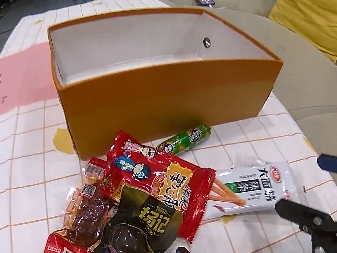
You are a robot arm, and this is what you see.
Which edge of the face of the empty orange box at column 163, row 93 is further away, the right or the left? Right
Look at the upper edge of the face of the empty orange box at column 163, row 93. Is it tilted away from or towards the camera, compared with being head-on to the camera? Towards
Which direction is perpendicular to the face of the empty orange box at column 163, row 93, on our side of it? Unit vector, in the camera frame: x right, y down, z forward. (0.42, 0.68, -0.60)
